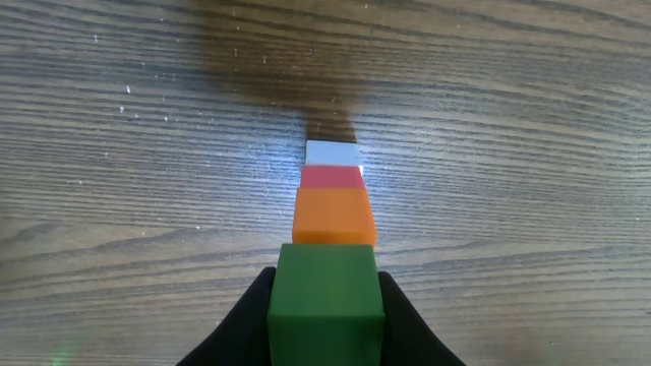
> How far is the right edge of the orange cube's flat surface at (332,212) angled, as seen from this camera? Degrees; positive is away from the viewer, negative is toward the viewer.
2
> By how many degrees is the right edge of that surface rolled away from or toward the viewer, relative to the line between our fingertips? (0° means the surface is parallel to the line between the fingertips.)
Away by 3°.
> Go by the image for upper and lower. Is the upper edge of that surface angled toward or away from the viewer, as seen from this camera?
Away.
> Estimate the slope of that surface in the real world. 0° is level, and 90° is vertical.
86°.
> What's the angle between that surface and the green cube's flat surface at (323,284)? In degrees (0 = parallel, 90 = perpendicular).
1°.
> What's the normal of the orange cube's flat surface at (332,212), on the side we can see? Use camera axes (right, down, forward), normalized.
(0.01, -0.85, -0.53)
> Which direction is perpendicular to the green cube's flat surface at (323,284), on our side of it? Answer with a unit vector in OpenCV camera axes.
(0.02, -0.86, -0.51)
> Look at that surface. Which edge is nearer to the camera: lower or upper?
Lower.
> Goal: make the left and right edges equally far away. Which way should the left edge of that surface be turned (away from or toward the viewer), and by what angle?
Turn it away from the viewer by 2°.
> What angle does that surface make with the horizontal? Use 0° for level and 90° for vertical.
88°.
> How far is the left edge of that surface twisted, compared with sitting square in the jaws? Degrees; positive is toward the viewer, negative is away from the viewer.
4
